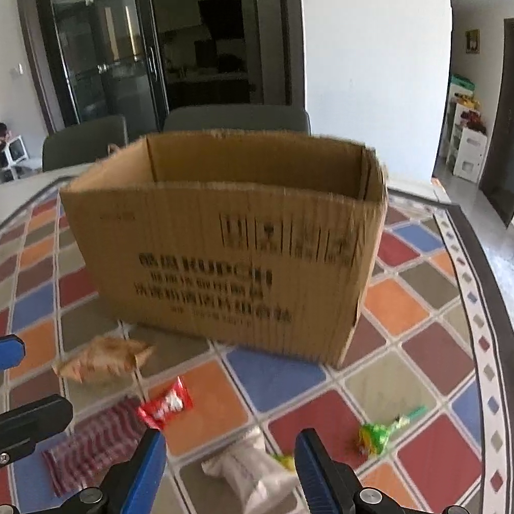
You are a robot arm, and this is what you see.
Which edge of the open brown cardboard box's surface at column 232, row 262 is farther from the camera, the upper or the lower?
the lower edge
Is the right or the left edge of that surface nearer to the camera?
the right edge
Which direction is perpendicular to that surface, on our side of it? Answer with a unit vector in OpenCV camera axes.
[-0.27, 0.58, -0.77]
